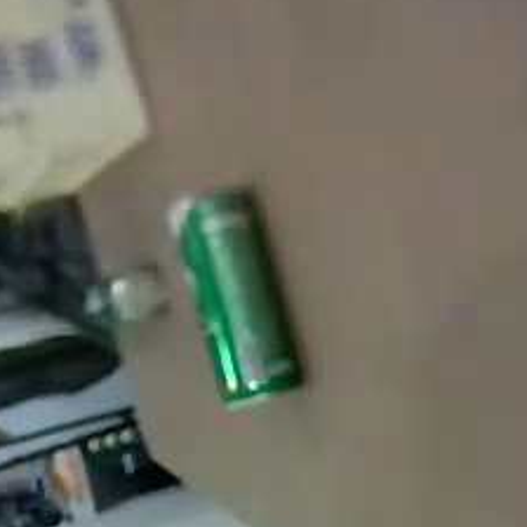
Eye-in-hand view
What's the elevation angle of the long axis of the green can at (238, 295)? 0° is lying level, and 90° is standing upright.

1 deg

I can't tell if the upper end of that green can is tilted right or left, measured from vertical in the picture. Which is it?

Left

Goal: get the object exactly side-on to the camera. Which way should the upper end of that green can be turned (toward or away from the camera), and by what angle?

Turn it 1 deg toward the camera

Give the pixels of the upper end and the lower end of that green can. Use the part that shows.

(211, 192) and (263, 399)

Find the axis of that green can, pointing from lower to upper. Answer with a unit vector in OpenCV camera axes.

[-0.23, -0.97, 0.05]

